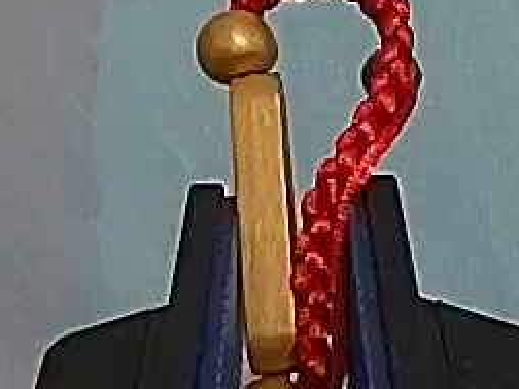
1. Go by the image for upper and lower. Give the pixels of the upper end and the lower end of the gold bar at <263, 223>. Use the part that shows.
<257, 73> and <270, 372>
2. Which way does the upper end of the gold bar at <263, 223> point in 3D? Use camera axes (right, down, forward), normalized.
x=-0.03, y=-0.83, z=0.56
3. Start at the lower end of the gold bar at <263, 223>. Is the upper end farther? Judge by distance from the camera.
yes
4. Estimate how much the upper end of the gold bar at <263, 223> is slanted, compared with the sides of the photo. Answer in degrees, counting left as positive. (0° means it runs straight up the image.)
3
